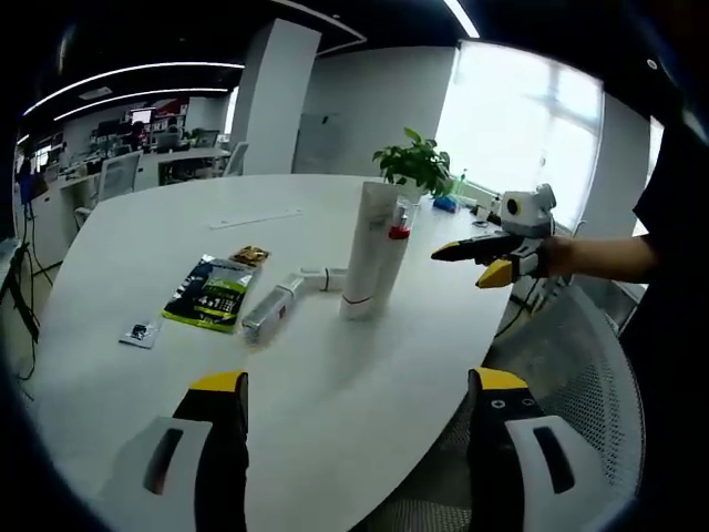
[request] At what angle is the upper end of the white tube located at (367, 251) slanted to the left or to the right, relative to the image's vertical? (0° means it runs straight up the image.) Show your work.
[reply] Ends: upper (381, 183); lower (352, 320)
Result: 12° to the right.
